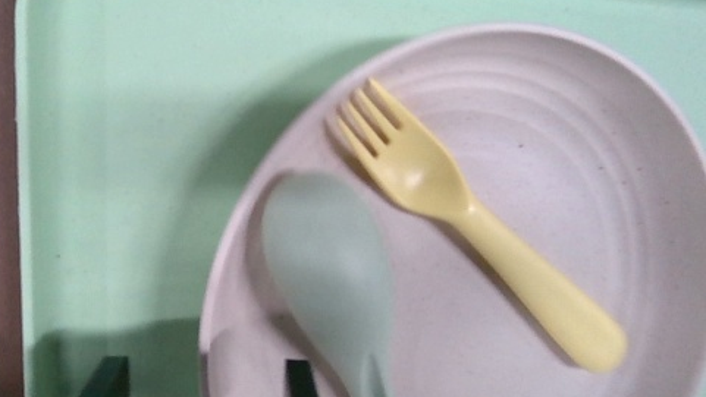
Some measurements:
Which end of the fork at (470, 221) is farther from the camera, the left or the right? The right end
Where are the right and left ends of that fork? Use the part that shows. (619, 363) and (345, 102)
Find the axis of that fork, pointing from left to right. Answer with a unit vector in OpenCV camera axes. (0.67, 0.61, 0.42)
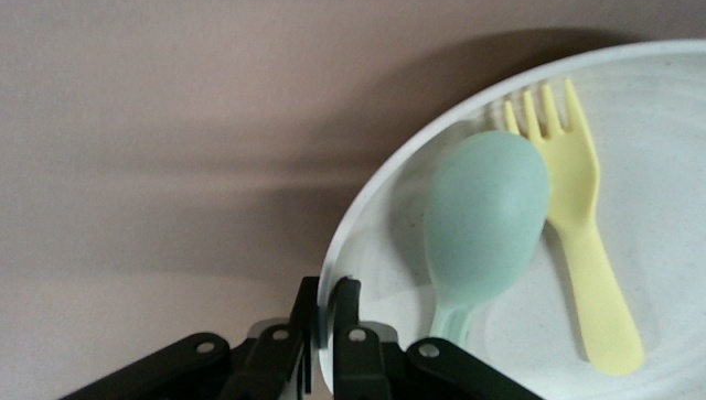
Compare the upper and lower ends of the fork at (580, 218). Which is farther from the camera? The lower end
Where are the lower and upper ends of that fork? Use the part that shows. (616, 374) and (549, 83)
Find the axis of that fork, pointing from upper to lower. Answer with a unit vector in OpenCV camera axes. (0.41, 0.76, 0.50)
